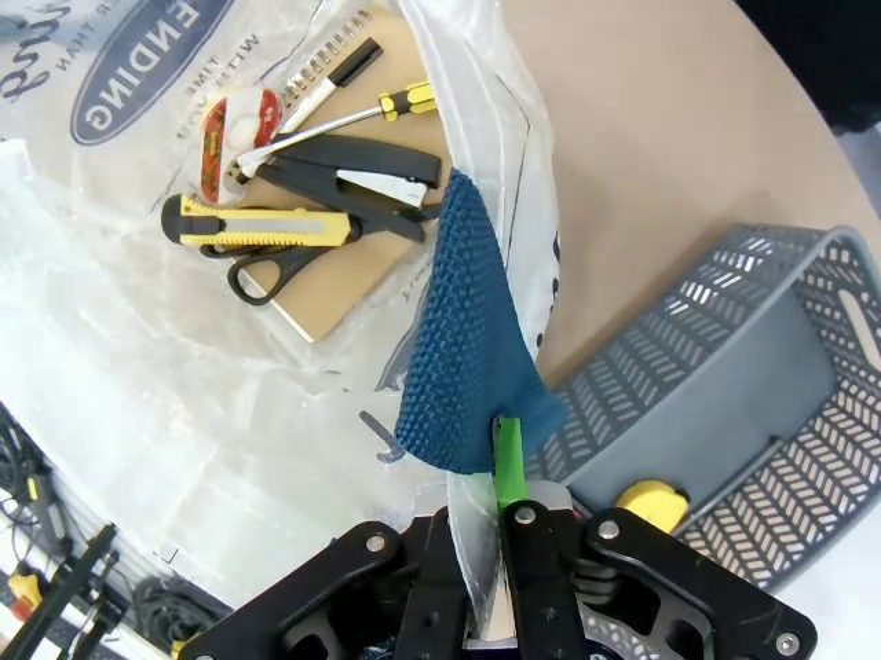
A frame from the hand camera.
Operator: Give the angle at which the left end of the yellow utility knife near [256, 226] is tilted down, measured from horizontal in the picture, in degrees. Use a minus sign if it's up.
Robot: -2
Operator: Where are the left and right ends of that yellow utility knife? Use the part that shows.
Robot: [160, 224] and [351, 231]
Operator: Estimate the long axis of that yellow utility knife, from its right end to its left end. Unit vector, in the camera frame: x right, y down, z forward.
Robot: (-1.00, -0.08, -0.06)
